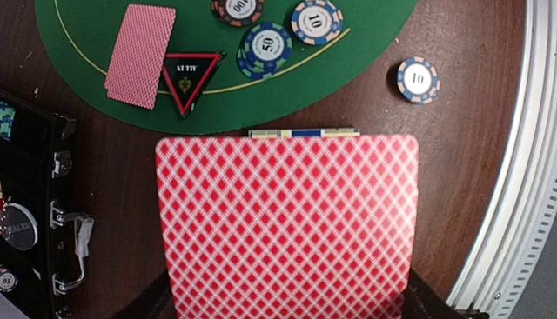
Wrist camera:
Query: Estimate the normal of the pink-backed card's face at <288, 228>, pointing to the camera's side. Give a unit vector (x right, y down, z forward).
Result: x=0.00, y=0.17, z=-0.99
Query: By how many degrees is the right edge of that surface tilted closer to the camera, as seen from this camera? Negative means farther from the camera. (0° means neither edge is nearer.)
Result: -2
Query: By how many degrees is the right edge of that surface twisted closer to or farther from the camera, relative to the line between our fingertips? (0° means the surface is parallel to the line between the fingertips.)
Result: Farther from the camera by 2 degrees
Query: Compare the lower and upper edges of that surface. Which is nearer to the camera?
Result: The upper edge
